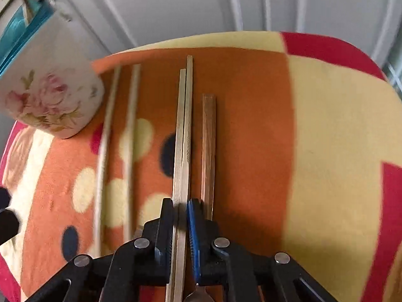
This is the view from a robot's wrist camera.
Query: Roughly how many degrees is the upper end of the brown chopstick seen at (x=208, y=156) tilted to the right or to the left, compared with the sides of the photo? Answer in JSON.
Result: {"direction": "right", "degrees": 1}
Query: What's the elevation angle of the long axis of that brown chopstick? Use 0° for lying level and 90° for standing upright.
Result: 1 degree
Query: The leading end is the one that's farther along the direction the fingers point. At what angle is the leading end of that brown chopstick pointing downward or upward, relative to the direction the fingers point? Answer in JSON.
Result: {"direction": "up", "degrees": 55}
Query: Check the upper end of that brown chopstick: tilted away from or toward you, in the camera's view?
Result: away
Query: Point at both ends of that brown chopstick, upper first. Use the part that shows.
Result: (x=208, y=93) and (x=206, y=219)
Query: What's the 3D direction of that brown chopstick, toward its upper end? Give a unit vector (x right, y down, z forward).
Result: [0.03, -0.93, 0.38]
